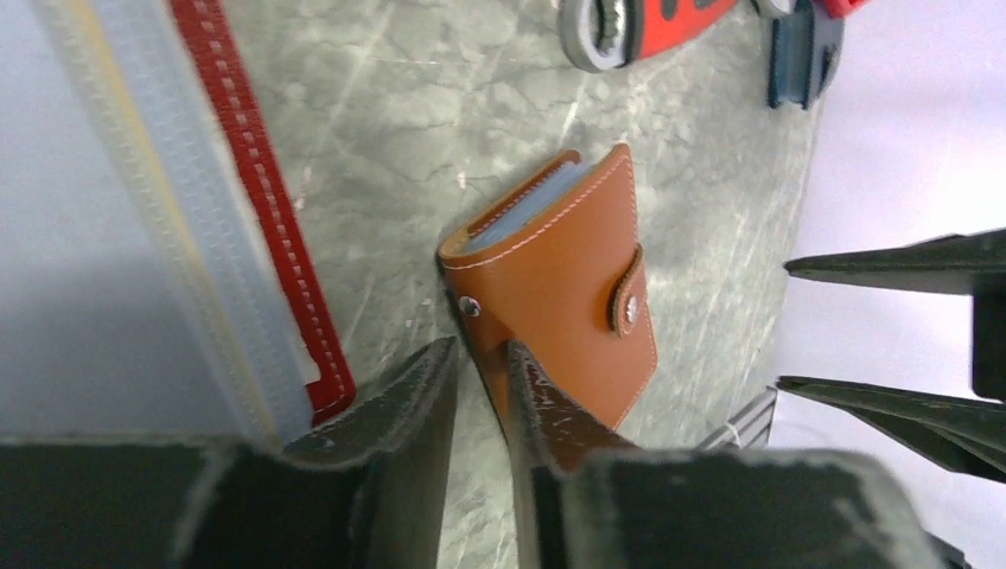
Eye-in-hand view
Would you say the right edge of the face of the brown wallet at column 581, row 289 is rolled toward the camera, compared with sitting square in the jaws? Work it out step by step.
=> Normal (right, down, forward): [0.71, 0.23, -0.67]
Line between the fingertips: [1.00, 0.01, 0.00]
Result: no
